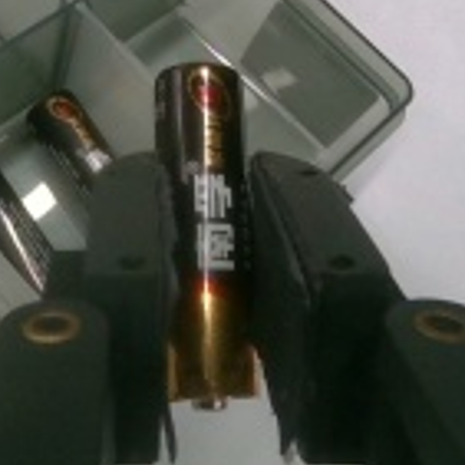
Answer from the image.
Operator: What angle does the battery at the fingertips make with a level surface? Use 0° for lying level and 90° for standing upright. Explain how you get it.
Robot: Ends: upper (199, 63); lower (216, 407)
Axis, lower to upper (right, down, forward): x=-0.05, y=-1.00, z=-0.02
Up: x=0.34, y=-0.31, z=-0.89
Result: 18 degrees
